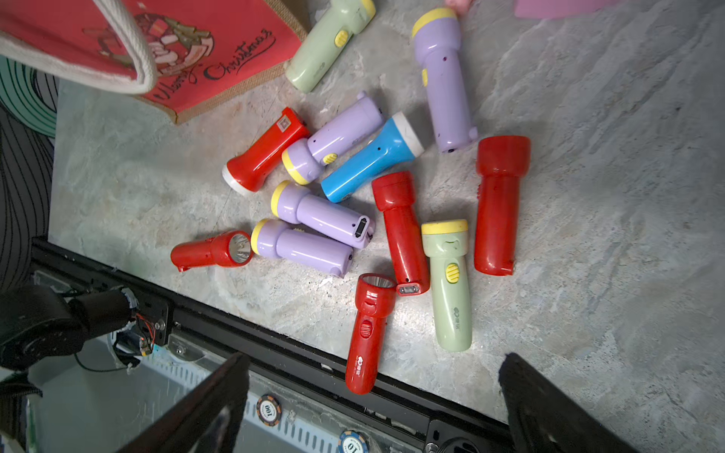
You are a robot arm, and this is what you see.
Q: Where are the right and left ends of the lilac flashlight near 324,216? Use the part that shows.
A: 371,237 and 273,193
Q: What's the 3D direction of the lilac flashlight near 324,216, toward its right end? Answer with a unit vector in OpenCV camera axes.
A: [0.90, 0.37, -0.24]
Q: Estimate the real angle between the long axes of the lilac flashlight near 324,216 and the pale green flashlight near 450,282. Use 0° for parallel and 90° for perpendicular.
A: 64 degrees.
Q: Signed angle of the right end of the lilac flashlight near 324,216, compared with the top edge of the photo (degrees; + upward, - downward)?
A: -24
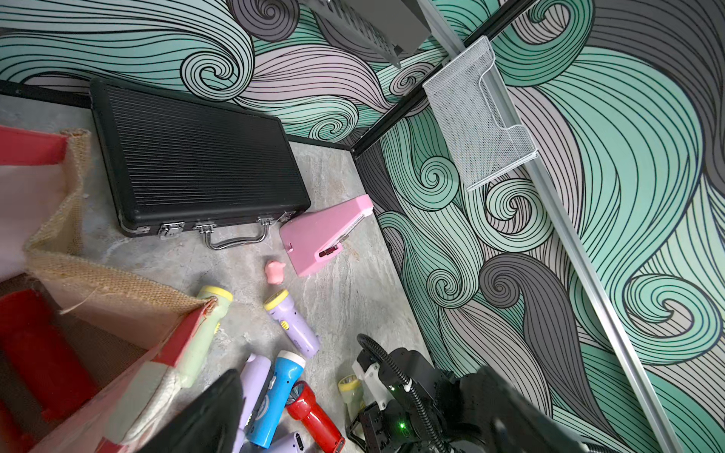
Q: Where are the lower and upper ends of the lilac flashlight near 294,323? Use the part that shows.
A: 315,354 and 273,294
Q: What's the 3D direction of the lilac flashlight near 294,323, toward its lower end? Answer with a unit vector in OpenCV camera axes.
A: [0.52, 0.84, 0.18]
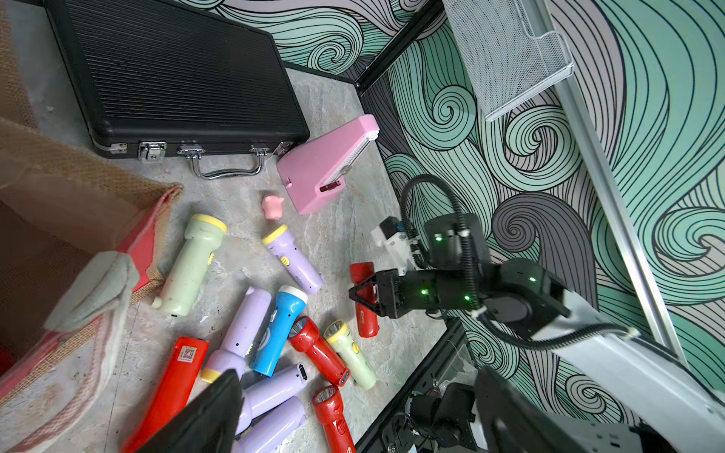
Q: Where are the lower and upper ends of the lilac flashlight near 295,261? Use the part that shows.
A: 318,291 and 271,231
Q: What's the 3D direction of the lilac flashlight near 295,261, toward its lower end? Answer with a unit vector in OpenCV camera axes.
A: [0.56, 0.78, 0.28]
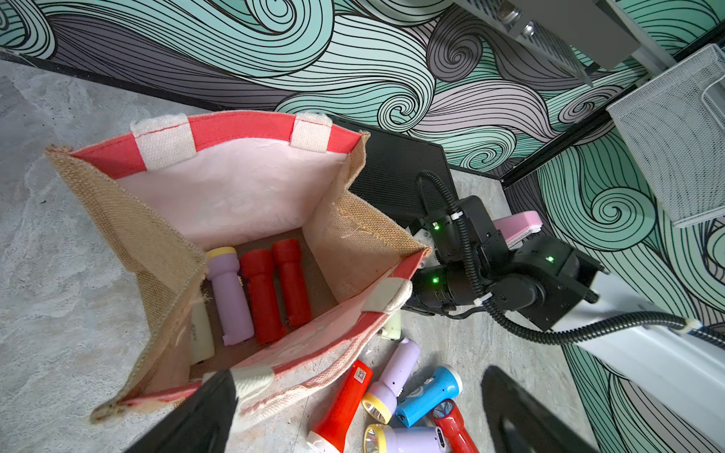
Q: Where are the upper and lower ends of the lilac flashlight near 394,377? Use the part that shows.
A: 414,341 and 372,416
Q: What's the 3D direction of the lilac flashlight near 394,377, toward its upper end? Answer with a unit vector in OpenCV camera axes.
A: [0.58, -0.50, 0.64]
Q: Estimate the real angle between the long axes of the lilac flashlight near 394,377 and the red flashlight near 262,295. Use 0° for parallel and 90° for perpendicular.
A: 63 degrees.
